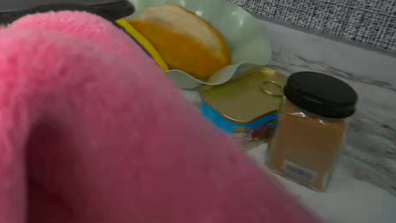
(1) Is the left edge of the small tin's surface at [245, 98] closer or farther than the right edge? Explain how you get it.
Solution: Normal (right, down, forward): [0.07, -0.70, -0.71]
Result: closer
